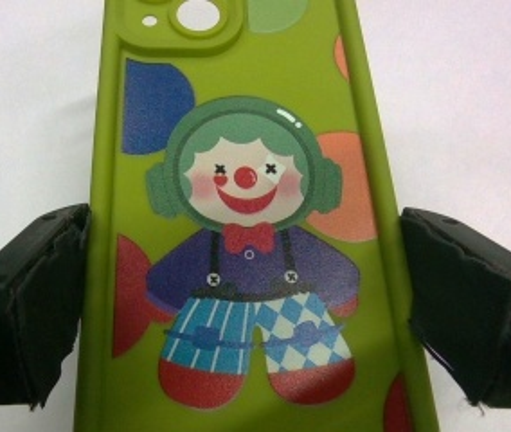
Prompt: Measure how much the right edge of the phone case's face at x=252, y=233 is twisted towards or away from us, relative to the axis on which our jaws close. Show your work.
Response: Normal (right, down, forward): x=0.15, y=-0.32, z=-0.94
Line between the fingertips: x=0.99, y=0.00, z=0.12
Result: 2 deg away

